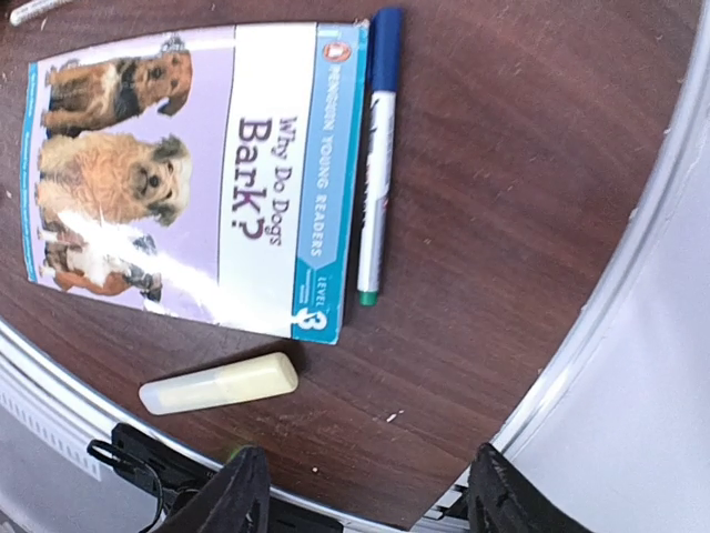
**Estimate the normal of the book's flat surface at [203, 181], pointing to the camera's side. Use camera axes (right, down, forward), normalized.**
(-0.08, 0.22, -0.97)

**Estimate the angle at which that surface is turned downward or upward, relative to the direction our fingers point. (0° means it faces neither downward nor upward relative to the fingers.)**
11° up

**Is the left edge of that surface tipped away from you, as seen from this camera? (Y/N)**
Y

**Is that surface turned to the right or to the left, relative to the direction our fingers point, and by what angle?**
4° left

